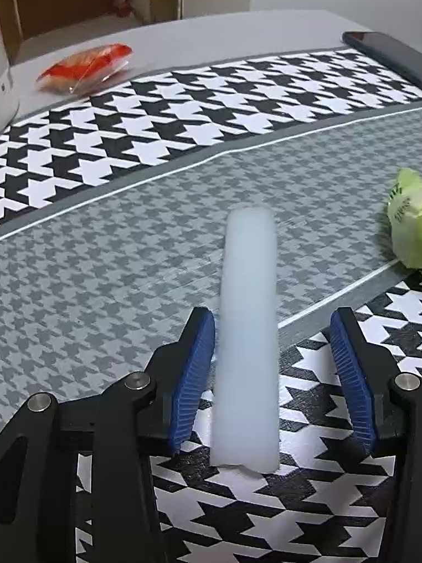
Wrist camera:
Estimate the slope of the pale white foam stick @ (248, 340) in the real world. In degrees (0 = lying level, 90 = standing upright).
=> 1°
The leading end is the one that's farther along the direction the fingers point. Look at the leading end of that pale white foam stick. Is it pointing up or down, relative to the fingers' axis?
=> Up
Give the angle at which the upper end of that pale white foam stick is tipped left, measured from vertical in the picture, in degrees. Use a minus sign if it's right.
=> -2
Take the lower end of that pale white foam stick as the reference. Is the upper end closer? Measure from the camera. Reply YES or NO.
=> NO
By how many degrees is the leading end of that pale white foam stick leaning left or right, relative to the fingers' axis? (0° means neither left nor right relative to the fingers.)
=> 0°
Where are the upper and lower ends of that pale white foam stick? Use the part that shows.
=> (253, 206) and (245, 472)
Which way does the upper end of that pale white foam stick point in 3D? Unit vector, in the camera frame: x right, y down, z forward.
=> (0.10, -0.87, 0.48)
